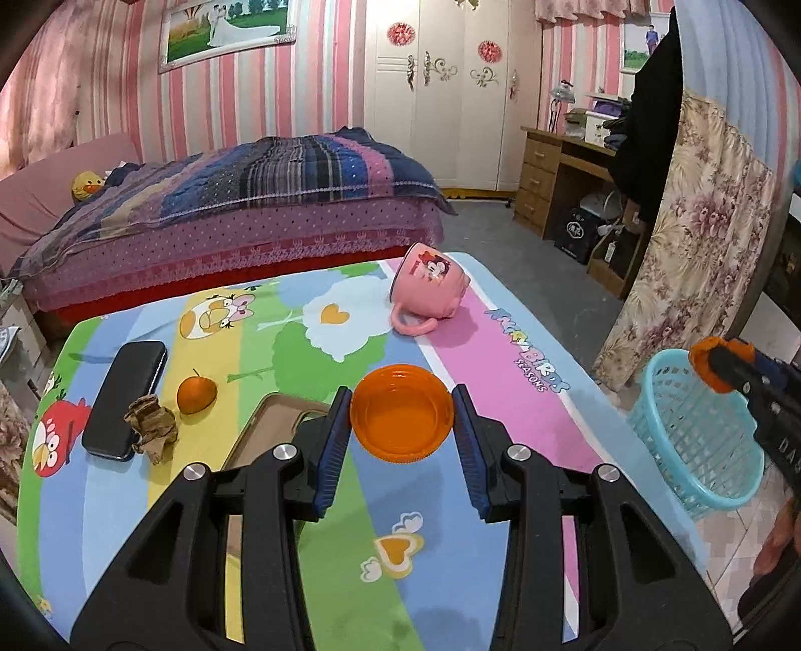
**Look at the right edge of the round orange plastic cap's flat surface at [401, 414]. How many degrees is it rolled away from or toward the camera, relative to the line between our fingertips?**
2° toward

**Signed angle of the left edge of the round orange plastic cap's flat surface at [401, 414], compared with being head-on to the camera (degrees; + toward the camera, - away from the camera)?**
-1

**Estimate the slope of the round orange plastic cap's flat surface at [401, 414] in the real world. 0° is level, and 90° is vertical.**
30°

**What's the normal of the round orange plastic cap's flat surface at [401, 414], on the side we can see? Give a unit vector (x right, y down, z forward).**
[-0.02, -0.33, -0.94]

